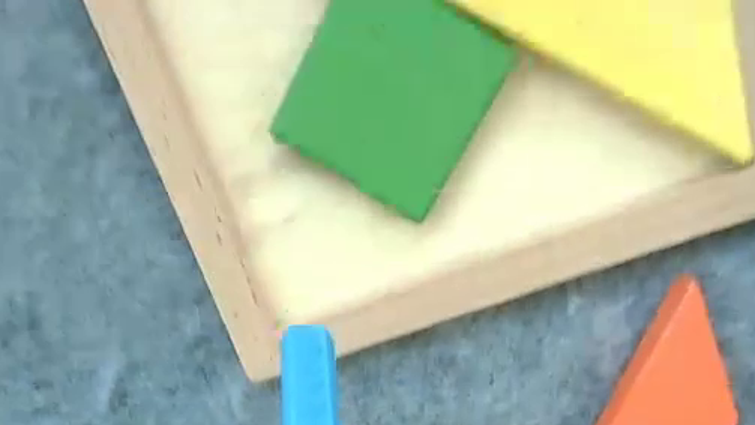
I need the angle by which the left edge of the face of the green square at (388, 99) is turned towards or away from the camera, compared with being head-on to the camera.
1 deg towards.
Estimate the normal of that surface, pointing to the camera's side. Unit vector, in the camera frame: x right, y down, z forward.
[0.00, 0.16, -0.99]
